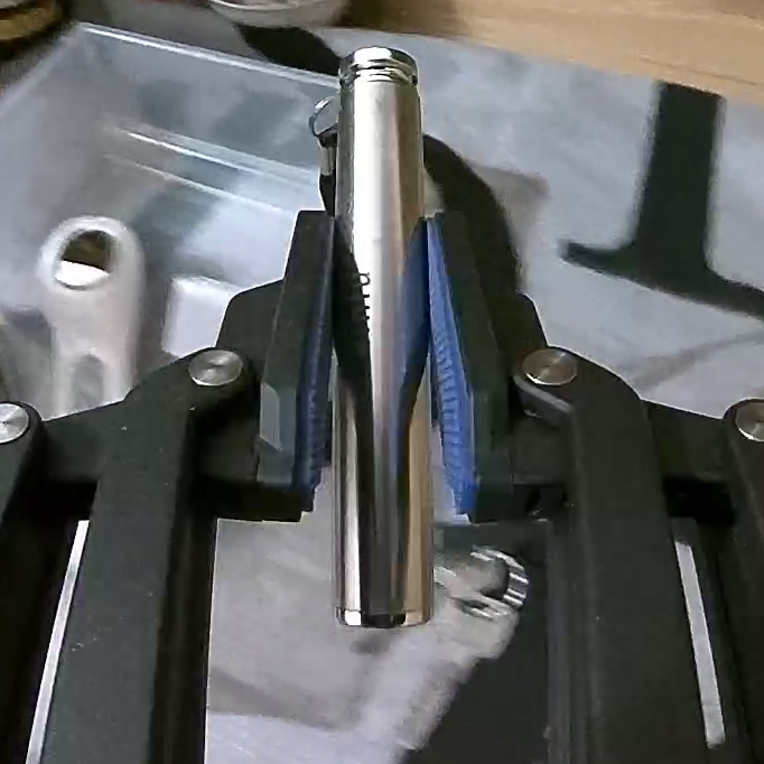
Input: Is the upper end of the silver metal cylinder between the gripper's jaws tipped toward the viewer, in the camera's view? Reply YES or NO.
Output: NO
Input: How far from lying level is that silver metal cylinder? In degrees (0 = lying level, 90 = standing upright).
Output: 19 degrees
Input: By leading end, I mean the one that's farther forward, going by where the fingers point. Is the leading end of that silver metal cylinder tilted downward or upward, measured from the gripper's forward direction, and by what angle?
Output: 41 degrees up
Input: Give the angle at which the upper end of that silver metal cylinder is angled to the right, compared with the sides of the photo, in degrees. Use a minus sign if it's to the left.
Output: 0
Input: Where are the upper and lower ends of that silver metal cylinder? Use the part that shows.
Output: (379, 48) and (379, 627)
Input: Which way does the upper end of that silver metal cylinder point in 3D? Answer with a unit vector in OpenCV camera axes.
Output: (0.00, -0.99, 0.14)
